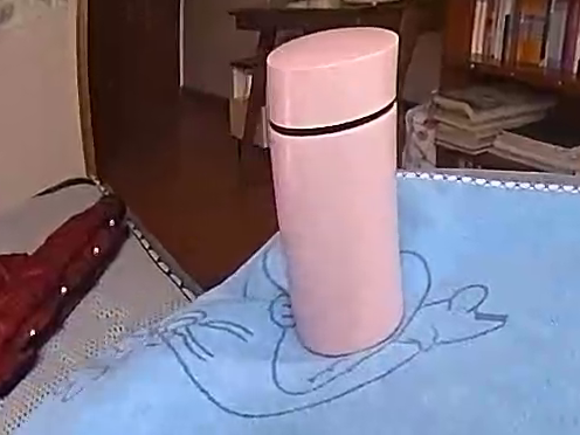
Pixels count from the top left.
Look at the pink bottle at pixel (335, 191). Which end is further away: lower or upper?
Lower
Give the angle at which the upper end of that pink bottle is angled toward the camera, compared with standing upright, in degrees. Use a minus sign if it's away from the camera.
4
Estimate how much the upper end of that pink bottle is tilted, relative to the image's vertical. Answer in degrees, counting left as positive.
3
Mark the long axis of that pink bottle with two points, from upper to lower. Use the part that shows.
(334, 29) and (353, 352)
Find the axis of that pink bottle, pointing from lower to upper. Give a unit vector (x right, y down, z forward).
(-0.16, -0.87, -0.46)
